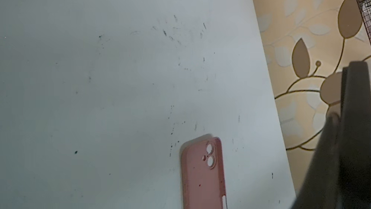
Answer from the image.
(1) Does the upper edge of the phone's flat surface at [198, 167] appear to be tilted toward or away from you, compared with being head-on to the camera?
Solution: Away
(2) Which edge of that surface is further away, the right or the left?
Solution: Right
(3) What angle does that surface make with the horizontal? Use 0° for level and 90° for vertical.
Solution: 0 degrees
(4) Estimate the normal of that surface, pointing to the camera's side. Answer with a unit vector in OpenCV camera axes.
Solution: x=0.73, y=-0.20, z=-0.65
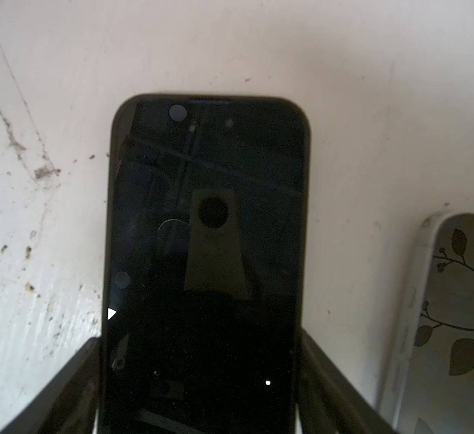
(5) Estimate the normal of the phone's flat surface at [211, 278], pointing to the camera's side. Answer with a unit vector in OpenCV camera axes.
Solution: x=0.13, y=0.01, z=-0.99
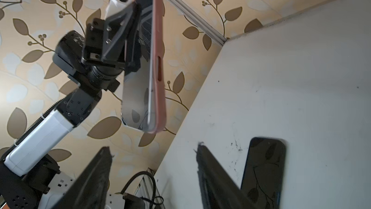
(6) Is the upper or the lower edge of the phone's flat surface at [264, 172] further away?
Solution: Upper
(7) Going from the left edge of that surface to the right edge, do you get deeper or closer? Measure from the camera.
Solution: Closer
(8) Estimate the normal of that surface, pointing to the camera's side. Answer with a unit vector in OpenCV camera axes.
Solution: x=-0.73, y=-0.52, z=-0.45
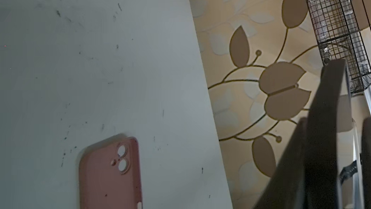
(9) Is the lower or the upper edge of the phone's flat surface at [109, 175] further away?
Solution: Upper
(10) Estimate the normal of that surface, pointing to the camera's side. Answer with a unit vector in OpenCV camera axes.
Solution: x=0.83, y=-0.21, z=-0.52
